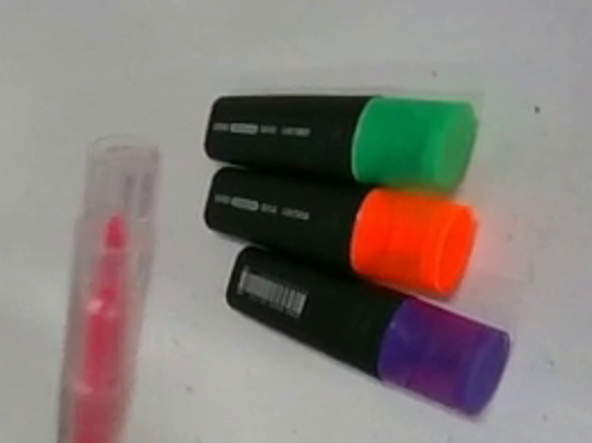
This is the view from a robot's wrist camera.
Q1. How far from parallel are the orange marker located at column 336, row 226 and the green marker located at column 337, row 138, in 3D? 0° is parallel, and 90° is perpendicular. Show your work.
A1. Ends: right column 470, row 256; left column 208, row 198
Axis, left to right (right, down, forward): [0.71, 0.17, -0.68]
Other ends: right column 473, row 148; left column 207, row 128
Other axis, left to right: [0.72, 0.13, -0.68]
Result: 2 degrees

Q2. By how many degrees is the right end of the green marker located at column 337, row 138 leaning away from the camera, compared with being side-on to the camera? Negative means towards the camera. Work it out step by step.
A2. Ends: right column 473, row 148; left column 207, row 128
Axis, left to right (right, down, forward): [0.72, 0.13, -0.68]
Result: -42

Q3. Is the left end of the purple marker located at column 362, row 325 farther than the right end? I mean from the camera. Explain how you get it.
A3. Ends: left column 232, row 271; right column 498, row 382
Axis, right to left (right, down, forward): [-0.69, -0.23, 0.68]
Result: yes

